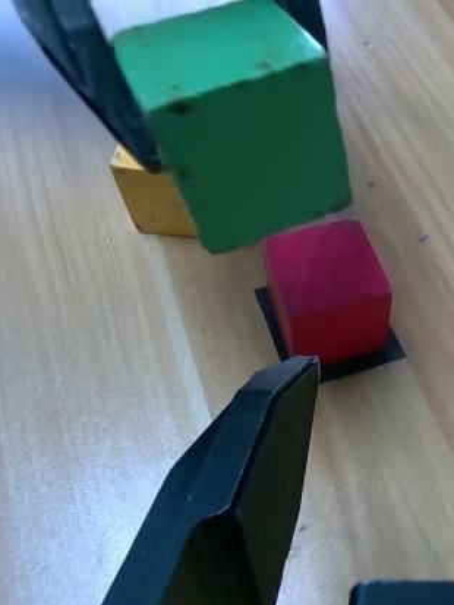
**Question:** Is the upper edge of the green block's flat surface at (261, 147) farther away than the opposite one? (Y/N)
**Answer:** N

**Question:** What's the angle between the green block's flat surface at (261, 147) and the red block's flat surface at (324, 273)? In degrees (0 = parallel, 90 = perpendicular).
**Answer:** 82 degrees

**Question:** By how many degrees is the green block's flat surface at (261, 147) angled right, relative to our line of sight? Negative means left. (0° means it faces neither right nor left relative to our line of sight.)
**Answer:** 19

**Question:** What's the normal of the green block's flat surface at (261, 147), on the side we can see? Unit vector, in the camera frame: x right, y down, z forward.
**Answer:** [0.26, 0.66, -0.70]

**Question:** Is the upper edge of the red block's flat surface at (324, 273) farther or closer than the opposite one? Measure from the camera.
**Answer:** farther

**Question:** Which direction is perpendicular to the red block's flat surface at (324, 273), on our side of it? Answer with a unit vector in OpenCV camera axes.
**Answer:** [-0.16, -0.58, -0.80]

